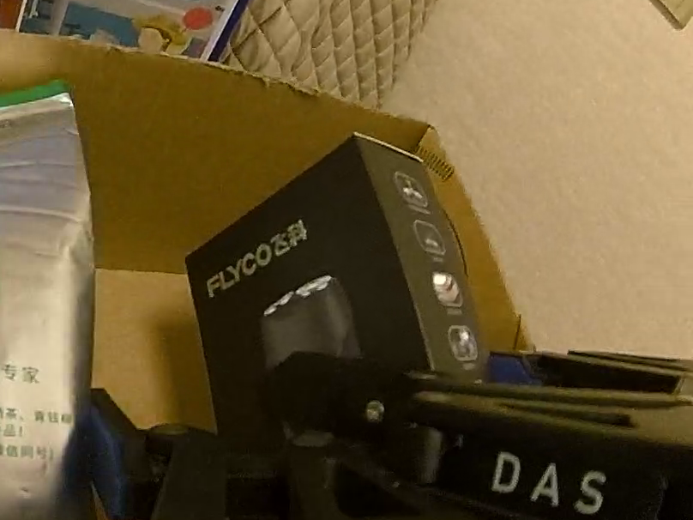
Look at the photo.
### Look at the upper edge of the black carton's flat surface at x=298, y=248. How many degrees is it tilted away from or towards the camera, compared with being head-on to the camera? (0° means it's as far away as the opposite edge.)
12° away

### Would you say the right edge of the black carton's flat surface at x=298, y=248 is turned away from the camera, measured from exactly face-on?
no

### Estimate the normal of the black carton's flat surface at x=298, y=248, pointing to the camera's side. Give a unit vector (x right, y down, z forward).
(-0.57, -0.15, -0.81)

